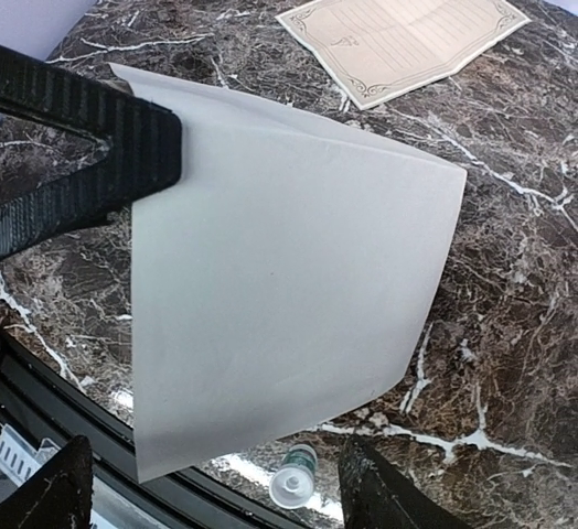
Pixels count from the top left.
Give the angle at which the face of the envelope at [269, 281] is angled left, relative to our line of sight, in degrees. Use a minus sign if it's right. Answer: -35
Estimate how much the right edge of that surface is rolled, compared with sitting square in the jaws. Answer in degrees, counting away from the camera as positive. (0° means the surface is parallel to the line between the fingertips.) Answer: 26
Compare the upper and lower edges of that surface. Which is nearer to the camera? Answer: Upper
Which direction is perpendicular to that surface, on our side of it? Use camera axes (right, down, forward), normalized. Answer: (0.59, 0.28, -0.76)
